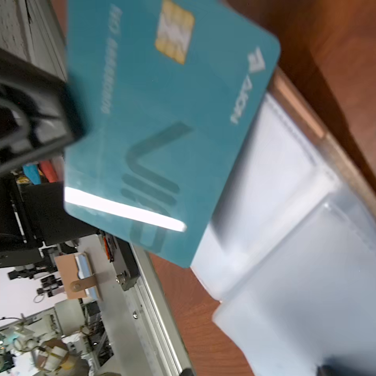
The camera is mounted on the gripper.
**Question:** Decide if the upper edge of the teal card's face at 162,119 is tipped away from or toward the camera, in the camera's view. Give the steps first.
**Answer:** Normal (right, down, forward): x=-0.40, y=0.46, z=-0.80
Result: Toward the camera

